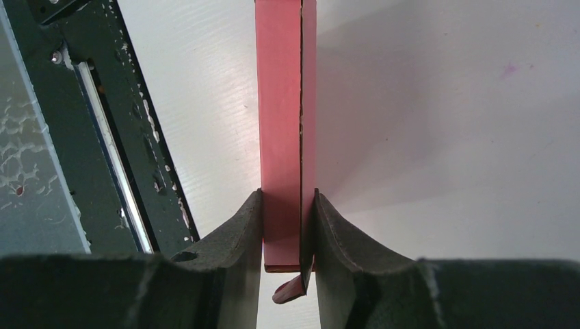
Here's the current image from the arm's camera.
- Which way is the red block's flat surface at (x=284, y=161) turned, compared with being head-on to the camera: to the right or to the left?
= left
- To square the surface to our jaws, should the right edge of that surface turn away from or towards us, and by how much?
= turn it 15 degrees away from us
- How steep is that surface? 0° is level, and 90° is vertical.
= 1 degree
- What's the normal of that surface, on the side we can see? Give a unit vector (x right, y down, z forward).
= [-0.26, 0.10, -0.96]
